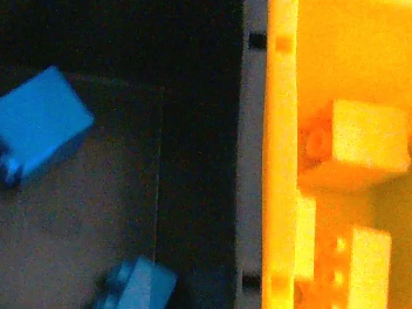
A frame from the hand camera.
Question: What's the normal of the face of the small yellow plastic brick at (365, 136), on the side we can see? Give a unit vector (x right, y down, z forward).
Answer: [0.43, -0.33, -0.84]

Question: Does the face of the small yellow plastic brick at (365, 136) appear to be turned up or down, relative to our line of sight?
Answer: up

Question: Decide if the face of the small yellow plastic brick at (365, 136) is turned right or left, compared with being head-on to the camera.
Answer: right

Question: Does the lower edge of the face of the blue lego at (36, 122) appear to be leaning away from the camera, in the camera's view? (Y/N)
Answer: N

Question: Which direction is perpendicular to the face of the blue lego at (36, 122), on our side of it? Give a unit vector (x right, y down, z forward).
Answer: [0.44, -0.35, -0.83]

